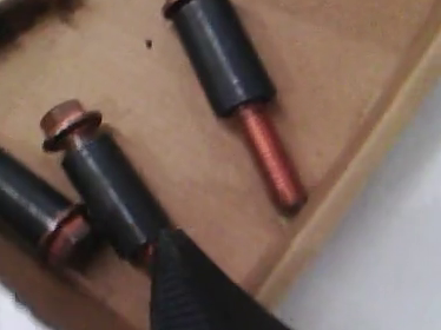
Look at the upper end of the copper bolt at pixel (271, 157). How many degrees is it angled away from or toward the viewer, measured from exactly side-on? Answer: 3° toward the viewer.
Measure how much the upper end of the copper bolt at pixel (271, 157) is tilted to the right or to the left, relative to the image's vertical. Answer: 24° to the left.
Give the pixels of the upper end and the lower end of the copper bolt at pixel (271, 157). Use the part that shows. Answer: (247, 103) and (296, 213)
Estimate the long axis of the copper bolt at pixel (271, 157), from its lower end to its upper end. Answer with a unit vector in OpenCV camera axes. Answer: (-0.37, -0.93, -0.03)
